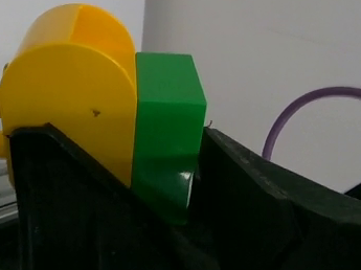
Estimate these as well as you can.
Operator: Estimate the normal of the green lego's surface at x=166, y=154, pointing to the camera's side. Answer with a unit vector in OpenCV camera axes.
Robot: [0.15, 0.59, -0.79]
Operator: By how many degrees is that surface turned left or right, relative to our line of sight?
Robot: 9° right
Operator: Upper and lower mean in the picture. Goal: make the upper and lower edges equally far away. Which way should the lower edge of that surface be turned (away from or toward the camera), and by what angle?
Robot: Turn it 40° toward the camera
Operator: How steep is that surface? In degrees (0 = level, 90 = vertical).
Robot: 56°
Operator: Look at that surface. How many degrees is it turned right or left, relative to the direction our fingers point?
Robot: 0°
